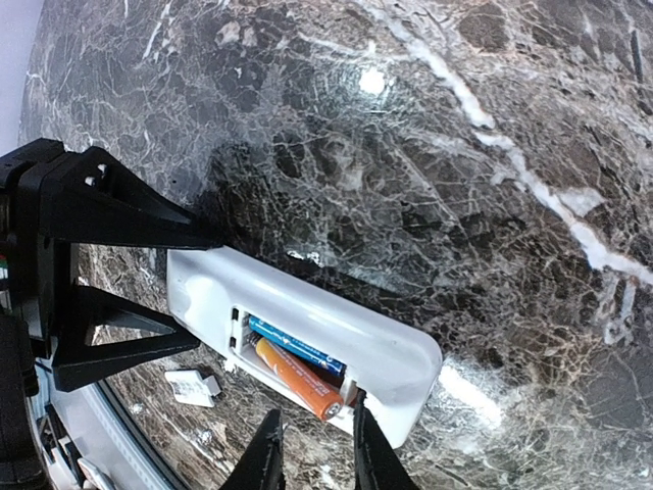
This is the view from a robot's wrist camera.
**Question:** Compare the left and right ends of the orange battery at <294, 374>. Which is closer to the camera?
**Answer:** the right end

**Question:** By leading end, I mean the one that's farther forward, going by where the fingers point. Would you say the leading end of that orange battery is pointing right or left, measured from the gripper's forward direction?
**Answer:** left

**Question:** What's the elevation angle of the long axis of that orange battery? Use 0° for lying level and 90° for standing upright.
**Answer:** 7°

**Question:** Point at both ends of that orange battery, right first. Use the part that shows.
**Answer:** <338, 412> and <252, 335>

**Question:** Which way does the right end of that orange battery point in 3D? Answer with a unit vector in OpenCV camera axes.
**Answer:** x=0.73, y=0.46, z=-0.50

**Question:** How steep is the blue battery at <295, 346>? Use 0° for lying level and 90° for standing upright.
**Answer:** 1°

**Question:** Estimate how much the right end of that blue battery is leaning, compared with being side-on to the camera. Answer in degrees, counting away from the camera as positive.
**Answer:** -23

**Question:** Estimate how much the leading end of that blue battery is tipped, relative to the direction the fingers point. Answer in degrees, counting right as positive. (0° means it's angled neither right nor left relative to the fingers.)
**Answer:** -57

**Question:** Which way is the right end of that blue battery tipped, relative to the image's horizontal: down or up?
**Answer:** down

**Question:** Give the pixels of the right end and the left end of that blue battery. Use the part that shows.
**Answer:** <344, 371> and <247, 319>

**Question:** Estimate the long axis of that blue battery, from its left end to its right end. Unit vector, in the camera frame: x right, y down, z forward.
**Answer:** x=0.85, y=0.32, z=-0.42

